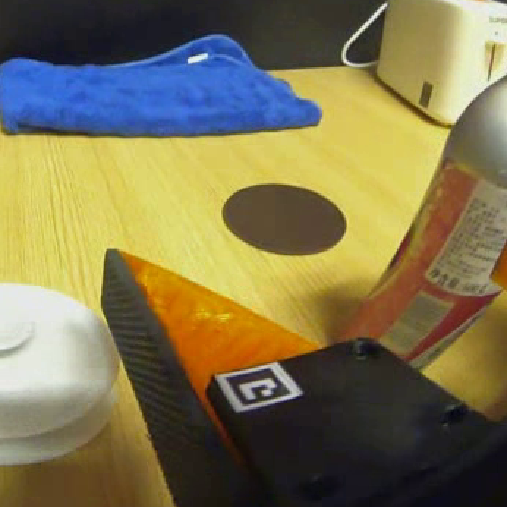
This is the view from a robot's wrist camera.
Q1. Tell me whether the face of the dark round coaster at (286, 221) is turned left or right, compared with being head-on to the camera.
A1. Right

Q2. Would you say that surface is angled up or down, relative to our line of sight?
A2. Up

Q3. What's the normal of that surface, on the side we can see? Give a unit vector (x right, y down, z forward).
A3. [0.19, -0.73, -0.66]

